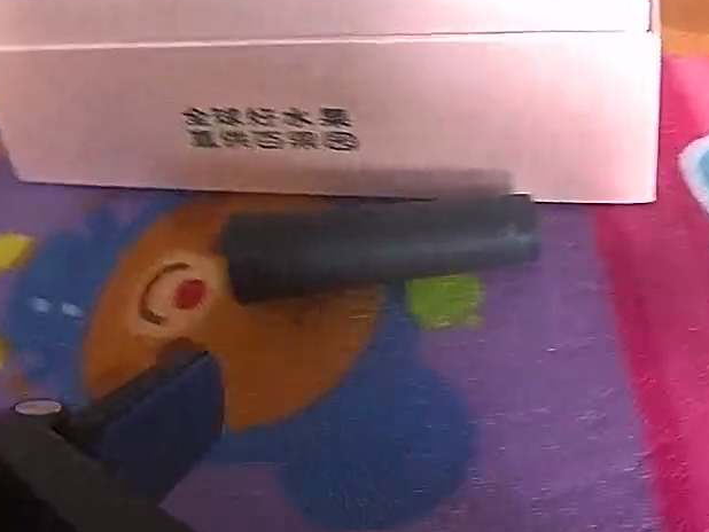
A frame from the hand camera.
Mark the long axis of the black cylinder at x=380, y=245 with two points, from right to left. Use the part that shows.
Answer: x=538, y=223 and x=222, y=266
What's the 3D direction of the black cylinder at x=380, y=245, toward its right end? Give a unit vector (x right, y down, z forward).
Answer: x=0.99, y=-0.14, z=-0.09
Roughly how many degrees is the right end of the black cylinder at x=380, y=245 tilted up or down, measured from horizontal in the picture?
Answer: 8 degrees up
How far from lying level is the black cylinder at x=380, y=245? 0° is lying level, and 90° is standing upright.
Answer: 1 degree
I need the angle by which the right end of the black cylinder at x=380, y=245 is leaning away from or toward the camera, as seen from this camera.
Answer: 3 degrees toward
